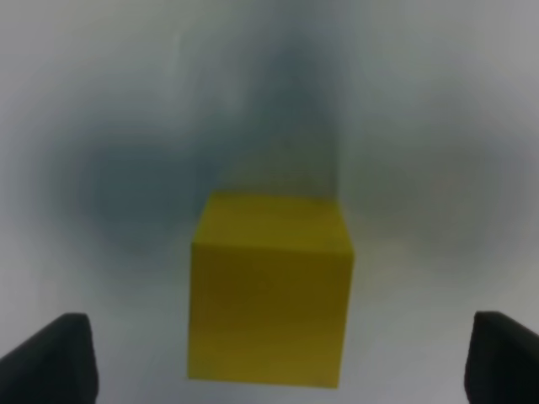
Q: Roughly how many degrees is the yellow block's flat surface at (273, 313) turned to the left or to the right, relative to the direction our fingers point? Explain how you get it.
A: Normal (right, down, forward): [-0.02, 0.26, -0.97]
Fingers: [0.00, -0.39, 0.92]
Result: 1 degree left
